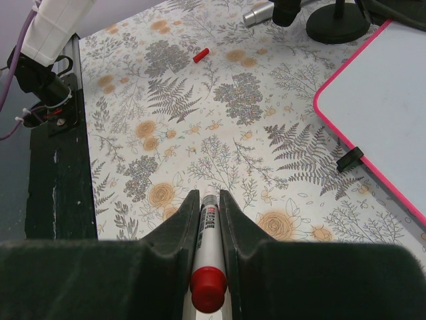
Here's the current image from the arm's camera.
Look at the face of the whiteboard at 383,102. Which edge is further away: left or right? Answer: left
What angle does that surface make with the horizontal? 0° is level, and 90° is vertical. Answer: 36°
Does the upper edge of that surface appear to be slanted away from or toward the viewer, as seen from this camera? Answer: away
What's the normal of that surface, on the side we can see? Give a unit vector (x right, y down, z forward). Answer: [-0.74, -0.23, -0.63]
